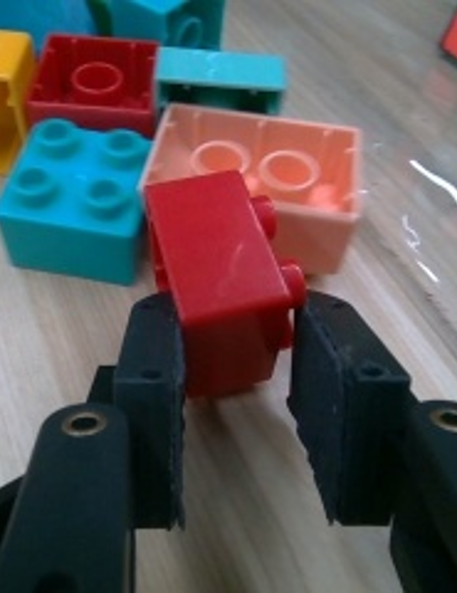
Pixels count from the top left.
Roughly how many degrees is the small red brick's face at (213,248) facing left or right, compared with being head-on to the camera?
0°.
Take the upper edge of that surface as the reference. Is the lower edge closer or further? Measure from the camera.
Closer.
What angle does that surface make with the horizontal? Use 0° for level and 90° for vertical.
6°.
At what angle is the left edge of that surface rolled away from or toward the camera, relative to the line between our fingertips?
2° away.
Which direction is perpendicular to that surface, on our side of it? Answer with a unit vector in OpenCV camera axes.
(0.02, -0.51, -0.86)
